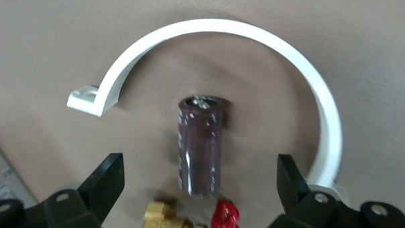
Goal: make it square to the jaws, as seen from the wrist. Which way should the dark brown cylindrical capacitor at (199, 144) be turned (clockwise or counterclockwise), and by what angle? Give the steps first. Ends: lower (198, 196); upper (200, 96)
Axis, upper to lower (right, down, forward): x=-0.01, y=0.95, z=0.30
Fingers: x=0.05, y=-0.25, z=0.97
Result: turn it 3 degrees counterclockwise
